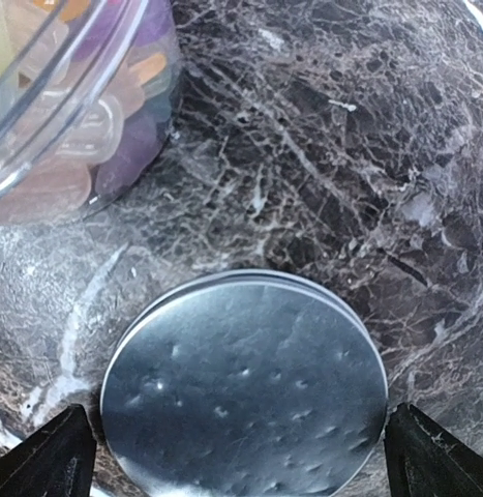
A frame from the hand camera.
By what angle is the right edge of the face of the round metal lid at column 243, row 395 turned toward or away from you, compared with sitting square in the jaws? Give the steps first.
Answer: Normal (right, down, forward): [0.05, 0.07, -1.00]
Line between the fingertips: [1.00, -0.01, 0.00]
Result: 3 deg away from me
